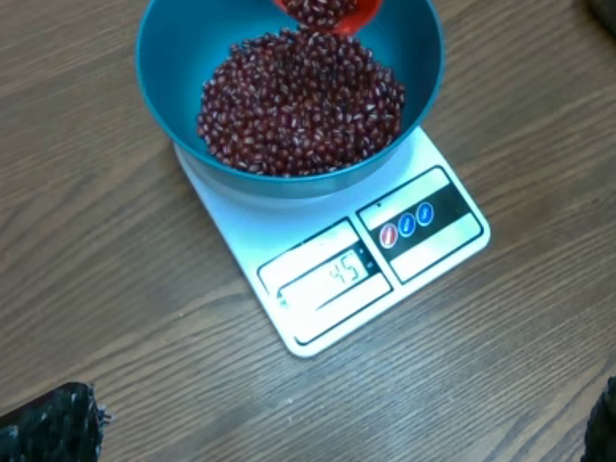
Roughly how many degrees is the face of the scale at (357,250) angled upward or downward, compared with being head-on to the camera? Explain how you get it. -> Normal (right, down, forward): (0.01, -0.26, -0.96)
Result: 13 degrees upward.
